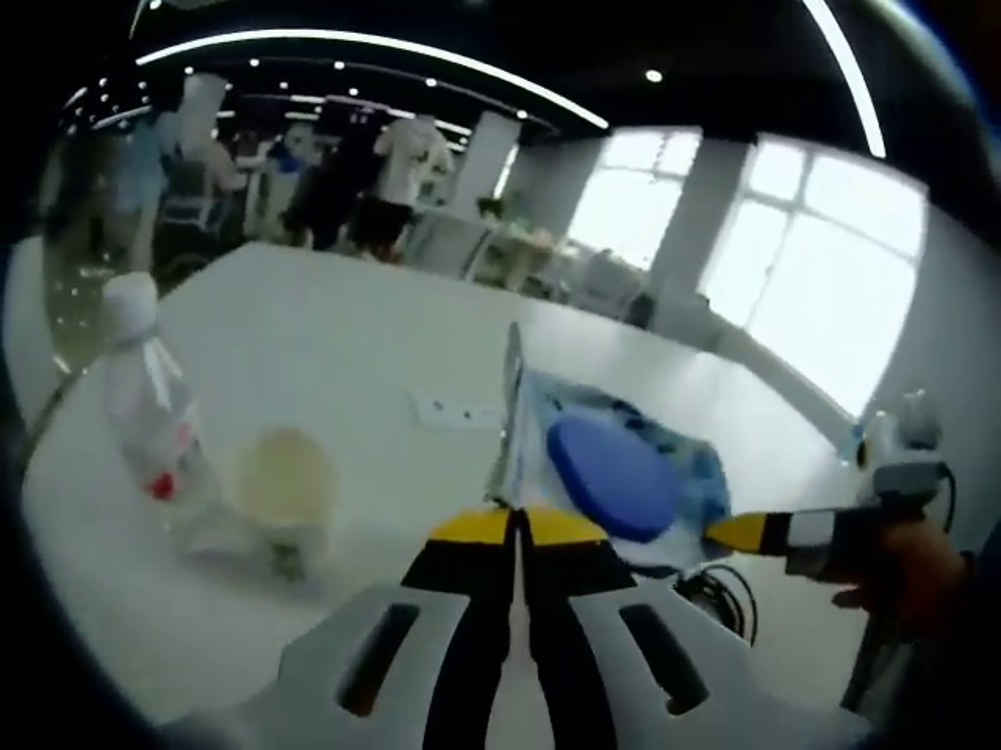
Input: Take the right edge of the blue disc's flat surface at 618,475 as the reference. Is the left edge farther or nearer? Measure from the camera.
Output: nearer
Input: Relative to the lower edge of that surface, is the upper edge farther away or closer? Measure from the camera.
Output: farther away
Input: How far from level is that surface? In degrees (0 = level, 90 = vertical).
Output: 15 degrees
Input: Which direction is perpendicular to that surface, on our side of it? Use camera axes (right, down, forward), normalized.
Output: [0.49, -0.66, -0.58]
